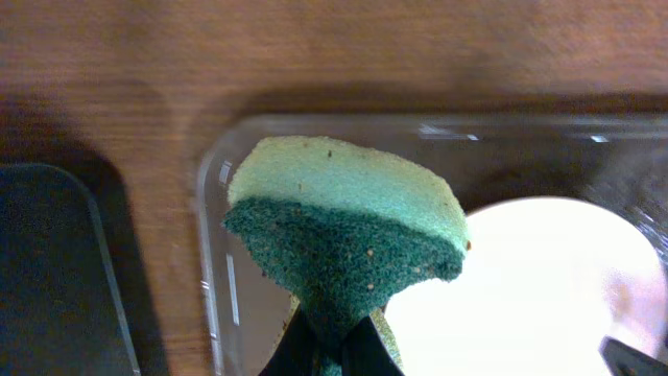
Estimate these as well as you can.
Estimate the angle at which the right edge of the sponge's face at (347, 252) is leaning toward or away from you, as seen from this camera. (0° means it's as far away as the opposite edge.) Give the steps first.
Normal (right, down, forward): [-0.08, 0.30, -0.95]
Result: toward by 3°

